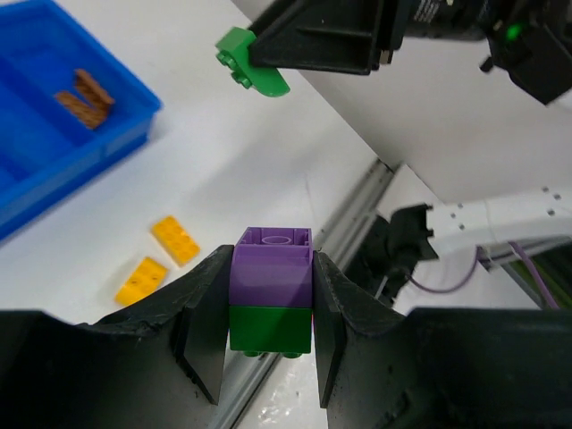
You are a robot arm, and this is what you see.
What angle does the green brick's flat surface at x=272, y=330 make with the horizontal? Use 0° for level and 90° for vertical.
50°
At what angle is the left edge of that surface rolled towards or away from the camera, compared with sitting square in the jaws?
Away from the camera by 2°
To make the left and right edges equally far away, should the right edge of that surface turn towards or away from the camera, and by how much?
Turn it away from the camera by 5°
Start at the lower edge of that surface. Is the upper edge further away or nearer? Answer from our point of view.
Nearer
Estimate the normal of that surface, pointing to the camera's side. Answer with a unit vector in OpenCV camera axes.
[-0.04, 0.23, -0.97]
